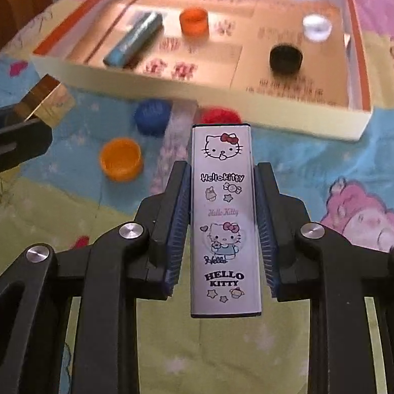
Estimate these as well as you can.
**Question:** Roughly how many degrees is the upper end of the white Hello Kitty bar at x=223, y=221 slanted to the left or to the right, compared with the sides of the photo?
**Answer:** 3° to the left

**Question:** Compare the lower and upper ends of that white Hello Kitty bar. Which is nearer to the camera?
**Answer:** the lower end

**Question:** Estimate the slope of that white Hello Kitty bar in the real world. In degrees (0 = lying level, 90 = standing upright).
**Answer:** 12°

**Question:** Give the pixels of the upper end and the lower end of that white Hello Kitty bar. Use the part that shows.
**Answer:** x=218, y=123 and x=228, y=318

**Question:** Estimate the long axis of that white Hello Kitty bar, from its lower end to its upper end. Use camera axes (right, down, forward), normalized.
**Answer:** x=-0.01, y=-0.97, z=0.24

